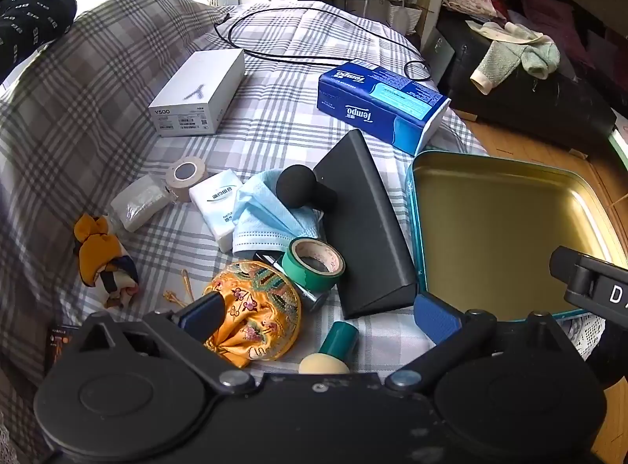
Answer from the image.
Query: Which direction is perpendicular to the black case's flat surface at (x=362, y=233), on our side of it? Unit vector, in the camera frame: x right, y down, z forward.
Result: (-0.78, -0.21, -0.59)
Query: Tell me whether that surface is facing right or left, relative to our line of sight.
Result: left
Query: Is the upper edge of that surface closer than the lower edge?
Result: no
